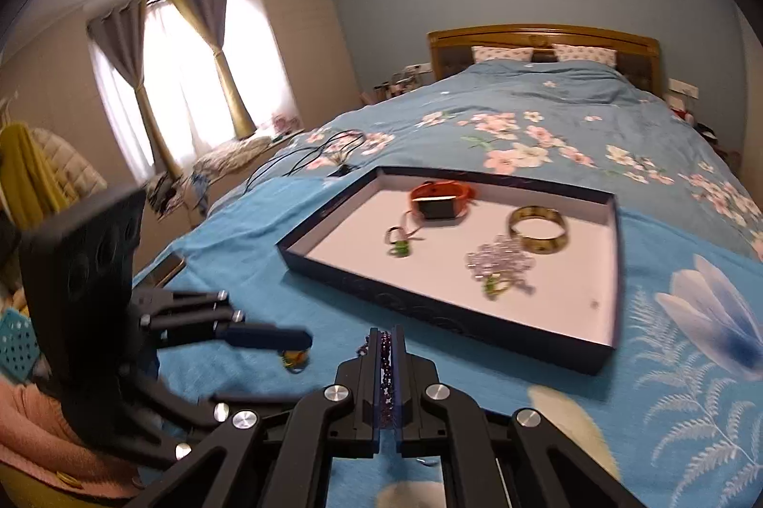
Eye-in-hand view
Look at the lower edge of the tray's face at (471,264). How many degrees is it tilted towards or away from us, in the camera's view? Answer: 47 degrees towards us
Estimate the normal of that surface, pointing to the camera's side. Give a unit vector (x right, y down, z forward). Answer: x=-0.25, y=-0.76, z=-0.60
